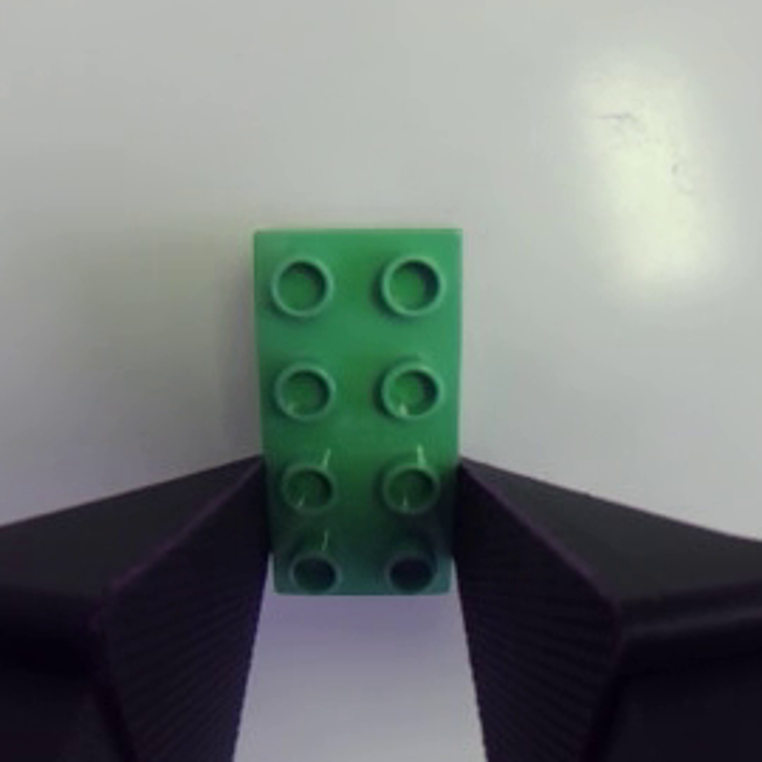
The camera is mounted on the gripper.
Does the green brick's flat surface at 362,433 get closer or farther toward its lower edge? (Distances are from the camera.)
farther
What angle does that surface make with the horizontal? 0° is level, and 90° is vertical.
4°
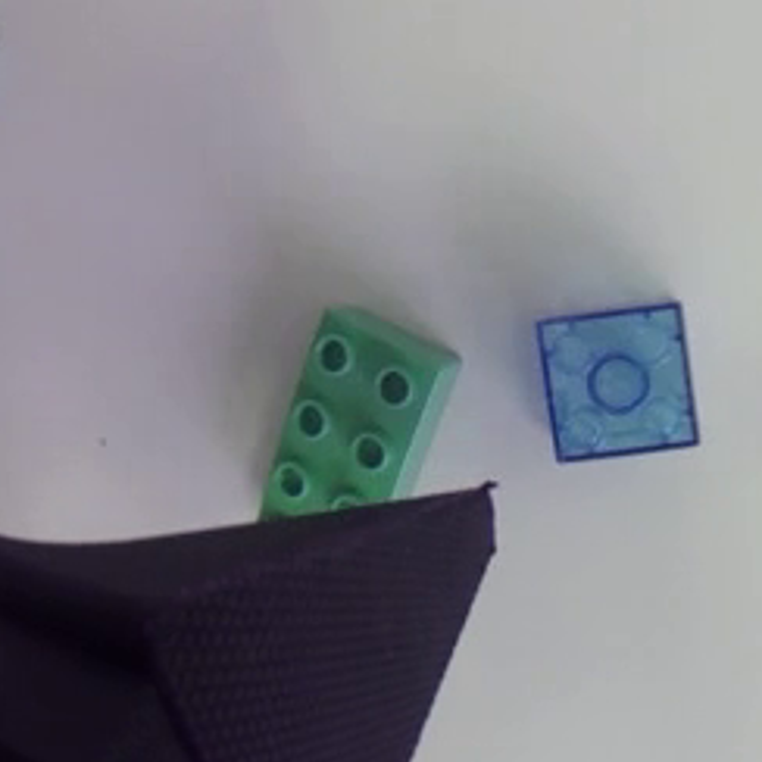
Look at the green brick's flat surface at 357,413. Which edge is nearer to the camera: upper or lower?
the upper edge
